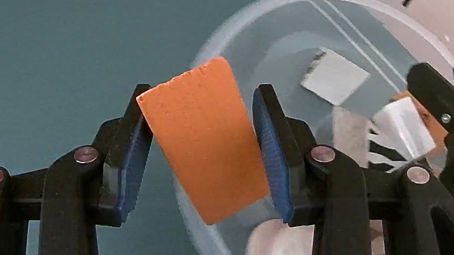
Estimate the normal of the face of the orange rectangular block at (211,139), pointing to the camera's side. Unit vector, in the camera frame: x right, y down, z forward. [0.27, 0.32, -0.91]
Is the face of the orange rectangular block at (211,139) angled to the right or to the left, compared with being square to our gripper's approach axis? Right.
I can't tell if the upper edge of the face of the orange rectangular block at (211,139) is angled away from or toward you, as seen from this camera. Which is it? Toward.
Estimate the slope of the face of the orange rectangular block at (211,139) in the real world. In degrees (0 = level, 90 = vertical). 39 degrees.
